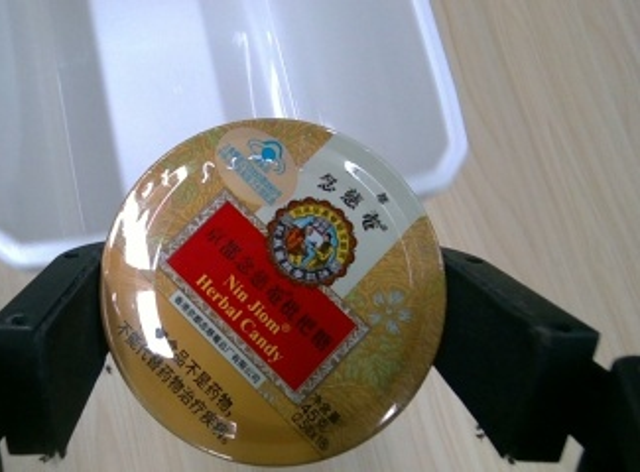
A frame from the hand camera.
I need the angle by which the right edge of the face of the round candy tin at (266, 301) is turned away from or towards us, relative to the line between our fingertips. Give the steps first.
Normal (right, down, forward): [0.22, -0.05, -0.97]
Line between the fingertips: [0.97, 0.01, 0.23]
Result: 0°
